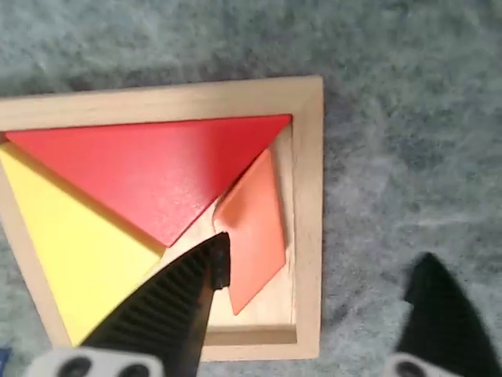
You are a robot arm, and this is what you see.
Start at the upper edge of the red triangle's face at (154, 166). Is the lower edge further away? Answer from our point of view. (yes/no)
yes
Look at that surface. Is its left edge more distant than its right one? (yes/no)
yes
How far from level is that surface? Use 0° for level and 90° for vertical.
2°
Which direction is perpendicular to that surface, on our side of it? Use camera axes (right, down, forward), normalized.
x=-0.07, y=0.36, z=-0.93
